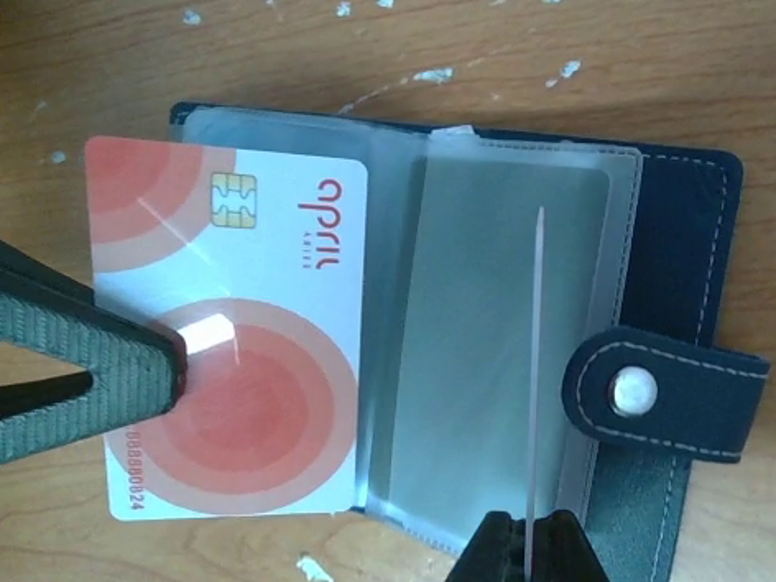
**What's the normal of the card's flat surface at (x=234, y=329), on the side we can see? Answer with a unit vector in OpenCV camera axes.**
x=0.00, y=0.23, z=-0.97

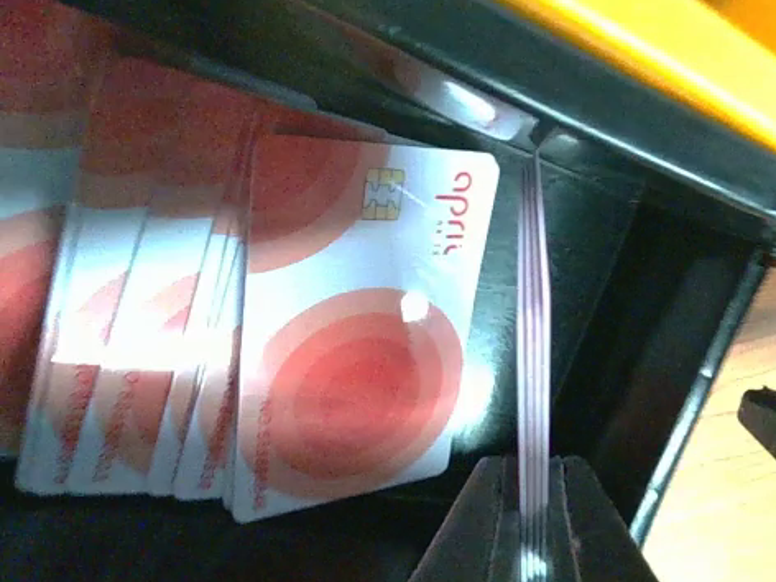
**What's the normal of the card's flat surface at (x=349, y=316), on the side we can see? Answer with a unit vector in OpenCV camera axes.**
x=0.29, y=0.32, z=-0.90

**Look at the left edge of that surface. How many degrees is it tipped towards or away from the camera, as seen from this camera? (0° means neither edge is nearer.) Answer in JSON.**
{"direction": "towards", "degrees": 15}

